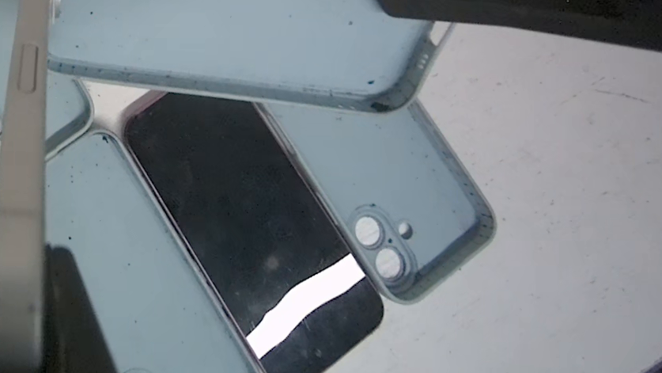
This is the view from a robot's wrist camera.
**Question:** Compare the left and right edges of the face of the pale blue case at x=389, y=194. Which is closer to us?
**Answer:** the left edge

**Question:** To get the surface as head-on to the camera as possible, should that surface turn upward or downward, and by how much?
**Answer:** turn it upward by 9 degrees

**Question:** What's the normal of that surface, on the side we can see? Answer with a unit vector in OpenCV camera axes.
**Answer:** [0.49, 0.13, -0.86]

